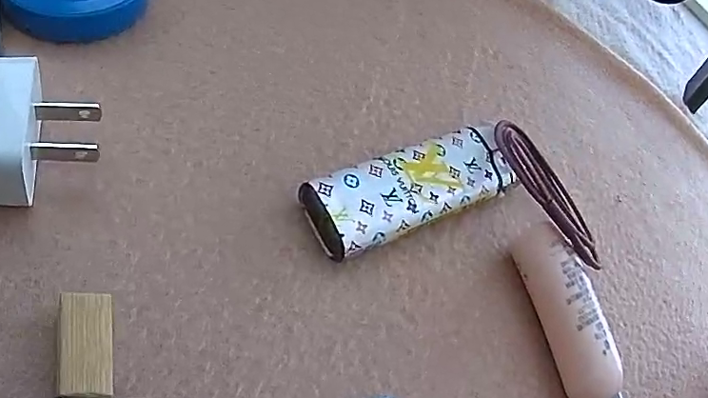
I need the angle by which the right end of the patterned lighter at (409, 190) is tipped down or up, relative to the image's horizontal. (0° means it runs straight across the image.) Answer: 22° up
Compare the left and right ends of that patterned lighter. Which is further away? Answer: The right end
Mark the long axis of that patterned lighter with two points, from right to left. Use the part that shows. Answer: (507, 151) and (309, 229)
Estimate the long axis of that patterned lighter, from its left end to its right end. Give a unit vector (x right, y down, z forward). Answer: (0.77, -0.29, 0.57)
